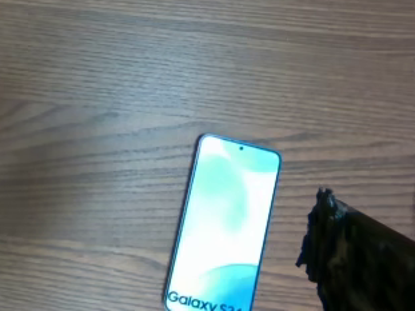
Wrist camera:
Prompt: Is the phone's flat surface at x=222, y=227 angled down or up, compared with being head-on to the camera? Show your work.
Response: Normal (right, down, forward): x=0.29, y=0.08, z=-0.95
Result: down

